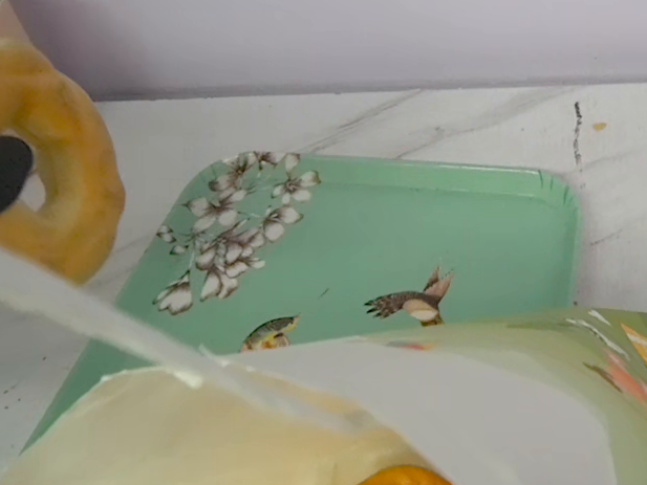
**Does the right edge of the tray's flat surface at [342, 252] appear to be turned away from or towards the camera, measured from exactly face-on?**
towards

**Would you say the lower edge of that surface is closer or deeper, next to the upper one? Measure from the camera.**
closer

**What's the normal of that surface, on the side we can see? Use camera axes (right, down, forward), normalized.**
x=-0.26, y=-0.64, z=-0.72

